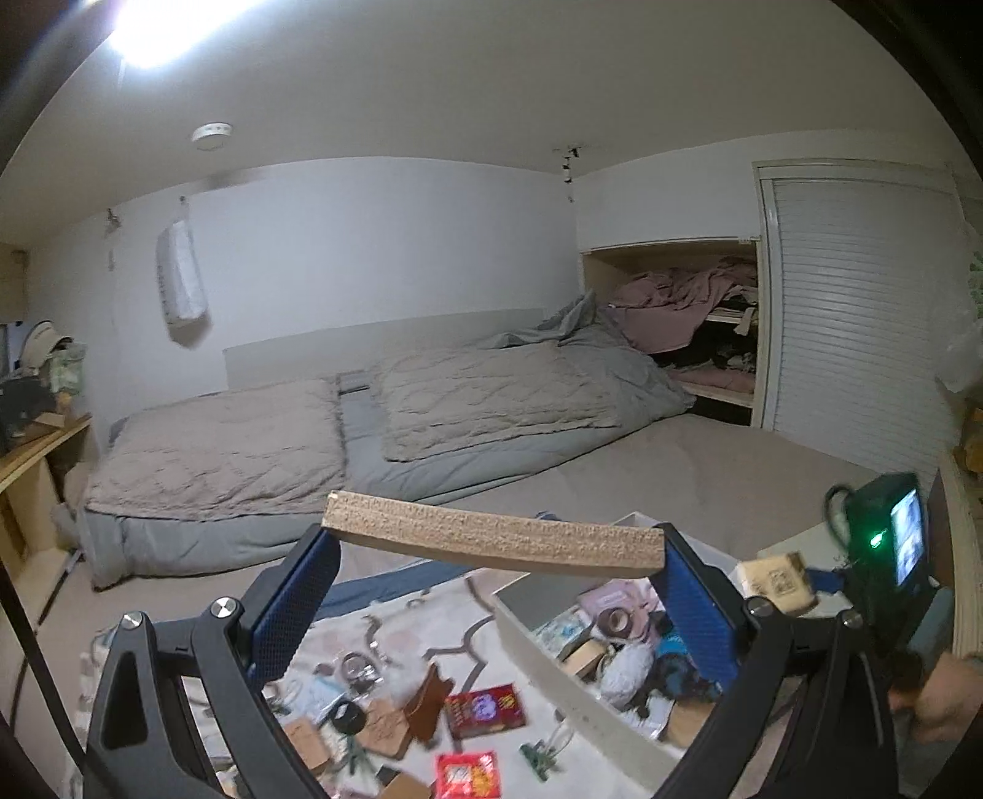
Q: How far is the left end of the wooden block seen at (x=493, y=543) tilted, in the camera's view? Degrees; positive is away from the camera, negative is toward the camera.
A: 0
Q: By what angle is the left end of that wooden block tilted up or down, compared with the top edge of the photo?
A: 7 degrees up.
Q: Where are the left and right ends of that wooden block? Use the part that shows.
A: (x=323, y=513) and (x=664, y=556)
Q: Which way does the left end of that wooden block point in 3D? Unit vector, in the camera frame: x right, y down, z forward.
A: [-0.99, -0.11, 0.06]
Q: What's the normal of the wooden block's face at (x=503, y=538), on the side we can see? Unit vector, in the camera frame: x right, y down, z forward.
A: [0.02, -0.58, -0.82]
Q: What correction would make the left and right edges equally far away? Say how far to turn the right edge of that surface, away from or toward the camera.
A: Turn it 3 degrees toward the camera.
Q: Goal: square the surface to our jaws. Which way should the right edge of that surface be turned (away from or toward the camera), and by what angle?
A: 0 degrees.
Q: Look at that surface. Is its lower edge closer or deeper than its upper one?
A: Closer.
